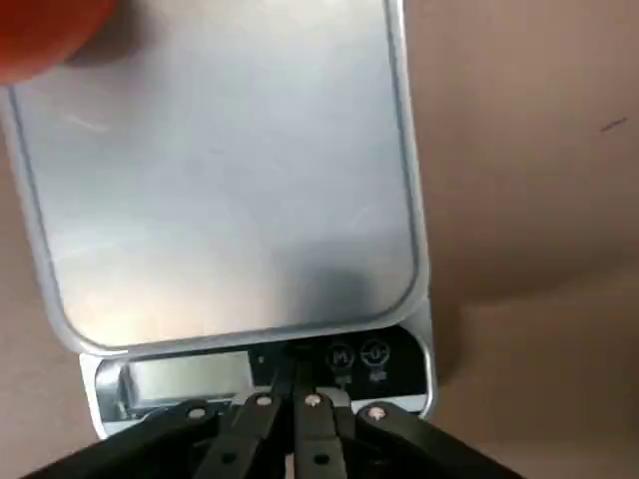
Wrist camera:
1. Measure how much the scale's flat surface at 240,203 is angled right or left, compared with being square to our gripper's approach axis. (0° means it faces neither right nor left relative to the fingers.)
left by 1 degree
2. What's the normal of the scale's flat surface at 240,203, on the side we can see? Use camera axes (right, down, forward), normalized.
(-0.04, 0.10, -0.99)
